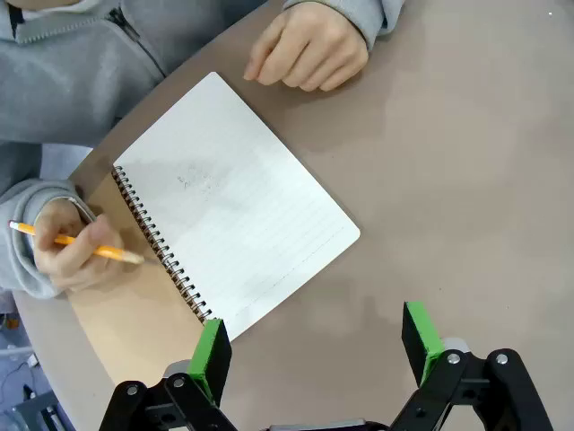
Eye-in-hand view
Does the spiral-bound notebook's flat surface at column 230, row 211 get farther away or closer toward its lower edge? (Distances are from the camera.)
closer

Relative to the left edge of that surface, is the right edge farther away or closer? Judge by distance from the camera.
closer

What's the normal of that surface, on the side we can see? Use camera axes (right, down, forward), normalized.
(-0.19, -0.15, -0.97)

